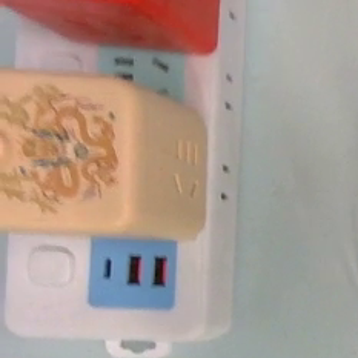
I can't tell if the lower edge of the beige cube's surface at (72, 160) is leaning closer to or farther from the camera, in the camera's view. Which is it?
closer
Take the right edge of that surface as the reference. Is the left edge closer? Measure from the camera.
no
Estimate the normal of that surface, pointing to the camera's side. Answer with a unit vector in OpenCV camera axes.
x=-0.39, y=-0.11, z=-0.91
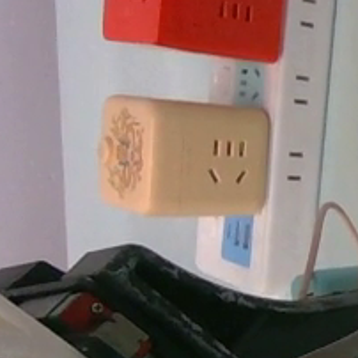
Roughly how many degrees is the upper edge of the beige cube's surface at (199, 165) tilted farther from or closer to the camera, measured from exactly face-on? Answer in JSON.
{"direction": "closer", "degrees": 7}
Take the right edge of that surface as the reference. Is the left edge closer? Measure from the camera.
yes
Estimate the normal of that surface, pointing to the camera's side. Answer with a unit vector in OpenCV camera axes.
x=0.41, y=0.12, z=-0.90
